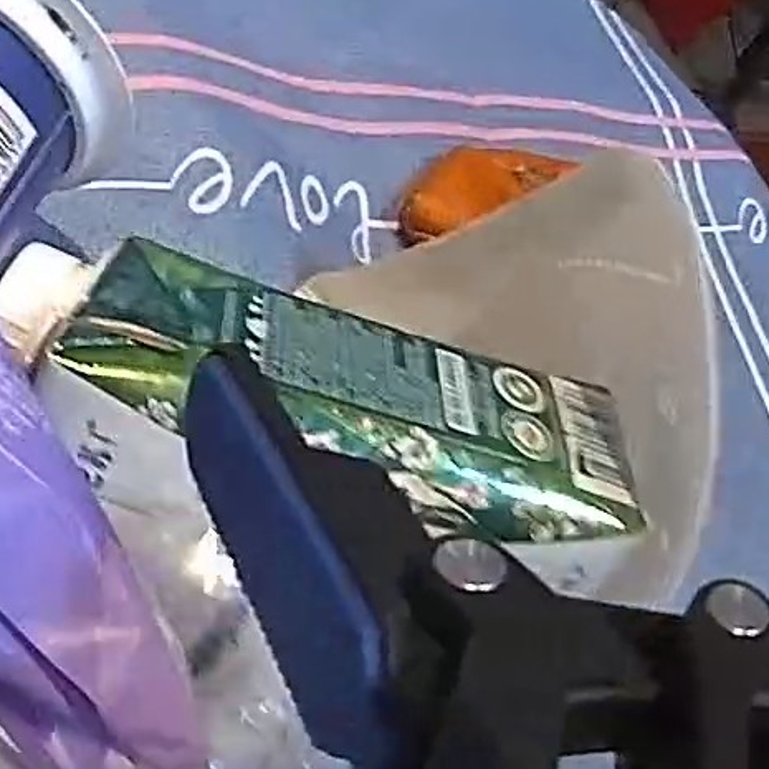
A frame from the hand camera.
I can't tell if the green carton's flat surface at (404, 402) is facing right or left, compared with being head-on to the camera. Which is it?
right
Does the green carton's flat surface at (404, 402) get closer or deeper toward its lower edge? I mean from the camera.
closer
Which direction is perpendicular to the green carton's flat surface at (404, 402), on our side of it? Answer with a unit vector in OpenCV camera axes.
[0.37, -0.66, -0.65]
